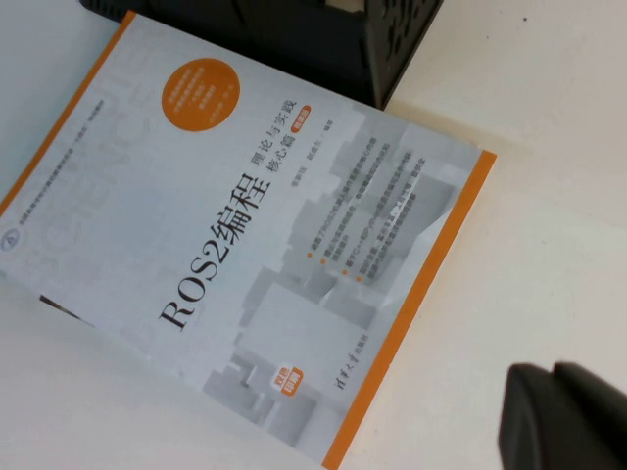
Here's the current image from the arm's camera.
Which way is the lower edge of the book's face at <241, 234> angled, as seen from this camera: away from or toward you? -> Toward me.
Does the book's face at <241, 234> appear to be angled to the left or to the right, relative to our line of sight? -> To the left.
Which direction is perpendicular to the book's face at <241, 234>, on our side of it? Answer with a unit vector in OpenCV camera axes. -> x=-0.18, y=-0.32, z=-0.93
